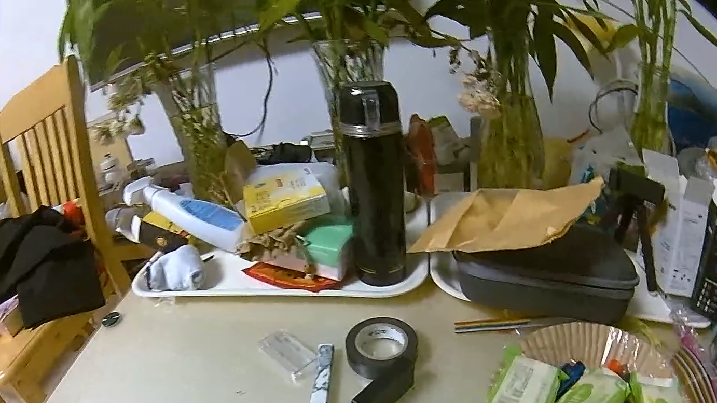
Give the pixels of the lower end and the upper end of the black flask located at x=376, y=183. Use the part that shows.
x=381, y=286 and x=367, y=81
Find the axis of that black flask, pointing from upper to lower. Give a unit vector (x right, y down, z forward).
(0.07, 0.90, 0.44)
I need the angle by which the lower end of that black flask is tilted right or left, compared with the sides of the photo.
right by 4 degrees
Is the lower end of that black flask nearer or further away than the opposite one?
further away
